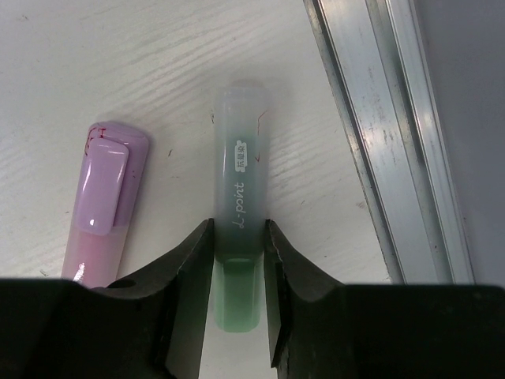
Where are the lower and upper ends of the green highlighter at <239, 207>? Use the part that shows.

<234, 332> and <244, 87>

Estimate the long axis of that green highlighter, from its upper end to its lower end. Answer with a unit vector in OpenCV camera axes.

x=-0.05, y=0.98, z=0.19

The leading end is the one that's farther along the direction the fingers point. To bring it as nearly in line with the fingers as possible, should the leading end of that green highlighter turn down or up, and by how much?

Turn it down by 51°

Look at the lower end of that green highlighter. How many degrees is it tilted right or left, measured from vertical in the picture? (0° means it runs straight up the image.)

Left by 2°

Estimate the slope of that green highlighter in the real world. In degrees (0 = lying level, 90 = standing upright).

7°

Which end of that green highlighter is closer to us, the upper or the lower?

The upper end

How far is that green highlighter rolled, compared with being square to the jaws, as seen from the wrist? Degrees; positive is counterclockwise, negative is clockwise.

-3

